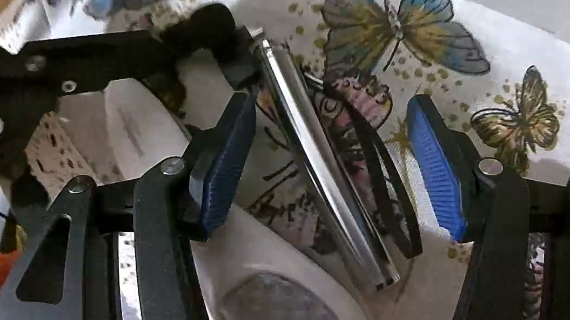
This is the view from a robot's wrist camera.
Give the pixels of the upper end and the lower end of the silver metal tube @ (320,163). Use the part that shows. (264,31) and (382,288)
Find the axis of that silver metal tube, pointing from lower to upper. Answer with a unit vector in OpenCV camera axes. (-0.36, -0.91, 0.20)
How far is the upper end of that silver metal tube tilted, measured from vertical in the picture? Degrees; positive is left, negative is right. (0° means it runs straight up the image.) 25
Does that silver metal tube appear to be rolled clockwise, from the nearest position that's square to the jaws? No.
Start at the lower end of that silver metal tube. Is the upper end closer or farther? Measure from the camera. Farther.
